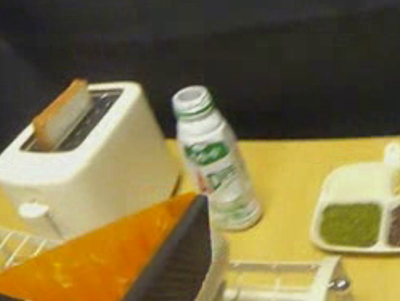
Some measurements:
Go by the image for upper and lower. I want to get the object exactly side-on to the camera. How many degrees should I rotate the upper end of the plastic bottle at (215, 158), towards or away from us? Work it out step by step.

Ends: upper (188, 86); lower (245, 228)
Axis, lower to upper (right, down, forward): (-0.28, -0.84, -0.47)
Result: Turn it 30° away from us.

